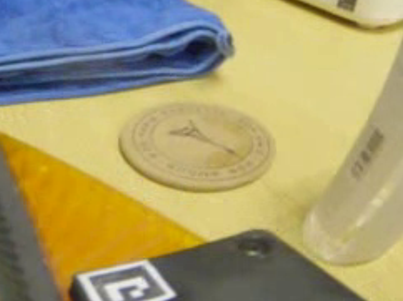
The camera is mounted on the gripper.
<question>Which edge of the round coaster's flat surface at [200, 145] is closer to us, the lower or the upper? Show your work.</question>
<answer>Normal (right, down, forward): x=0.22, y=-0.77, z=-0.60
Result: lower</answer>
